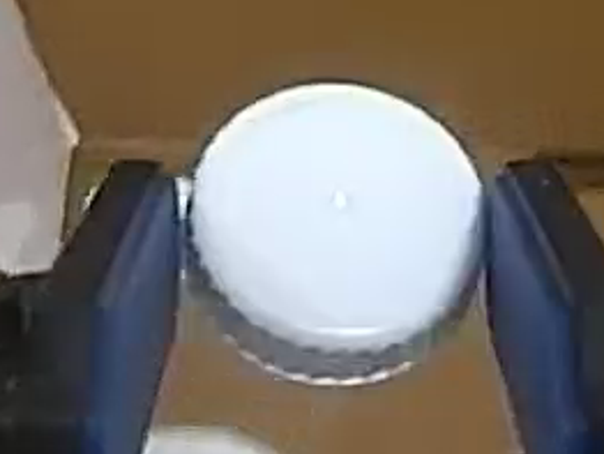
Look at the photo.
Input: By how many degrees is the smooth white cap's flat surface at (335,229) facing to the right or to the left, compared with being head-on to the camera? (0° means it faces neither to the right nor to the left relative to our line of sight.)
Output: 0°
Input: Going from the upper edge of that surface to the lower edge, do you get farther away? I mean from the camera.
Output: no
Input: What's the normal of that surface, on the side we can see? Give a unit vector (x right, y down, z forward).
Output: (-0.01, -0.44, -0.90)
